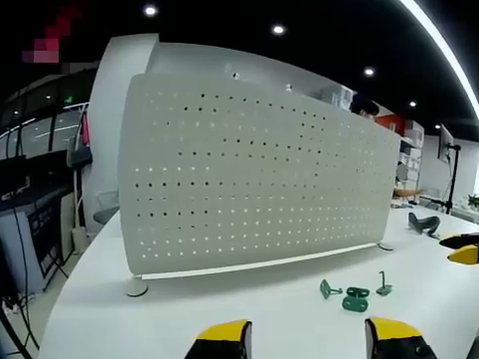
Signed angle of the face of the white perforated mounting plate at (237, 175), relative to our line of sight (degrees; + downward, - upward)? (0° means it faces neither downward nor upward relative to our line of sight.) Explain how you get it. Normal (right, down, forward): (0.27, 0.12, -0.96)
Result: 6
